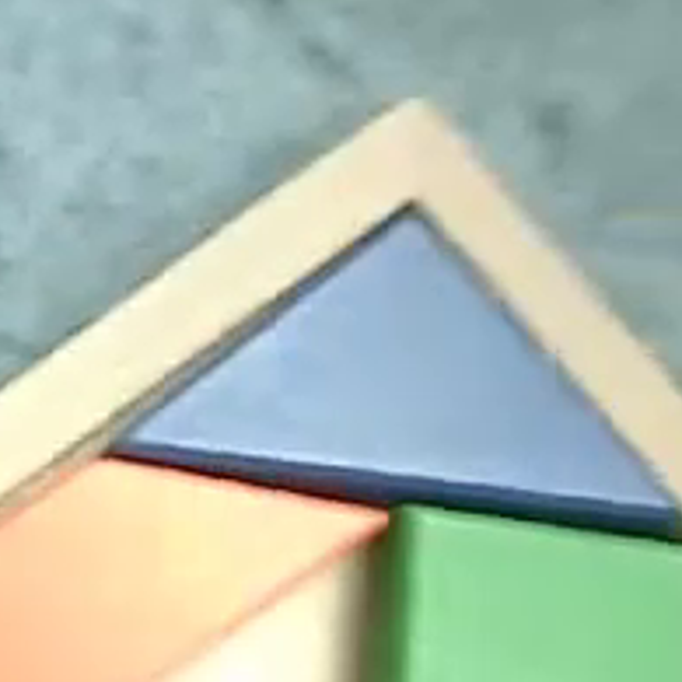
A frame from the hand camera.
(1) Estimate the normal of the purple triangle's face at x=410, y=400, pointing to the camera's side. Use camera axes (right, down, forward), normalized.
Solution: x=0.45, y=-0.39, z=-0.80
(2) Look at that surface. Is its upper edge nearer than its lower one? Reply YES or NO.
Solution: NO
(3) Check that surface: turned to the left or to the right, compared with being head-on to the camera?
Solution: Right.
